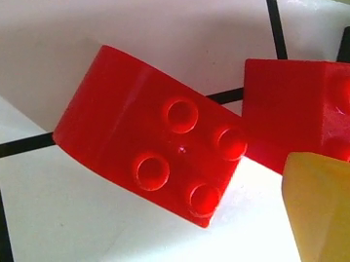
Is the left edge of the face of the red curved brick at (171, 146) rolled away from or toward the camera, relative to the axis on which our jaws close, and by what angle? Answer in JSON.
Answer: {"direction": "toward", "degrees": 9}
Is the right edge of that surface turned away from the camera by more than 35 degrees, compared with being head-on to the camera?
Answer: No.
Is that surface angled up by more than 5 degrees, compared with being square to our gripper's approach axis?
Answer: Yes.
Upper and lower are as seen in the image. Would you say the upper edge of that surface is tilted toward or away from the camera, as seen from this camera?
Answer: Toward.
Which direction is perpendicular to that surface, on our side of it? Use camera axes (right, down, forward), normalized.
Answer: (0.27, 0.22, -0.94)
